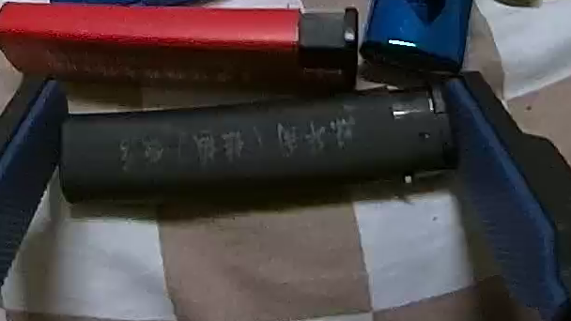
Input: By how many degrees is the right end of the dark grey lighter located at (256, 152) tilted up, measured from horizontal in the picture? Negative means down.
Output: 6
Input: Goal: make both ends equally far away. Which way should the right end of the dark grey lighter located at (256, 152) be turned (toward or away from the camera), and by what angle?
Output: Turn it 4° away from the camera
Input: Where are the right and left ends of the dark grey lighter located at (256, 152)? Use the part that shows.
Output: (453, 122) and (58, 165)
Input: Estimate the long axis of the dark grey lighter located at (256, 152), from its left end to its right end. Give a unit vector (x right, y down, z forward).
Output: x=0.99, y=-0.12, z=-0.01
